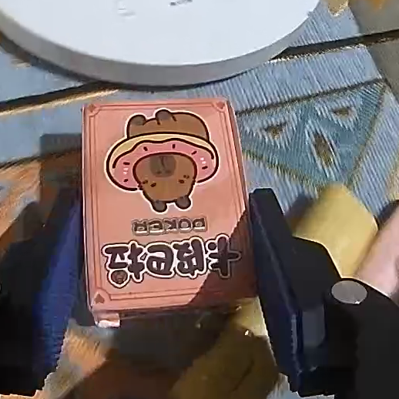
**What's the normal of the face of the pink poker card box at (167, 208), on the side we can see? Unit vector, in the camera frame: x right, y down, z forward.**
(0.20, -0.30, -0.93)

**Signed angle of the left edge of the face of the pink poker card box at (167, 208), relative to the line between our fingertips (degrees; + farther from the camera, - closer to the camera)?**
-7

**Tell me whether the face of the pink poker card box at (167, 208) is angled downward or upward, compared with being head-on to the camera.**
upward

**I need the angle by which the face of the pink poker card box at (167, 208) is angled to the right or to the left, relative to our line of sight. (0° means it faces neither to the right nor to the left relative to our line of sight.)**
8 degrees to the right

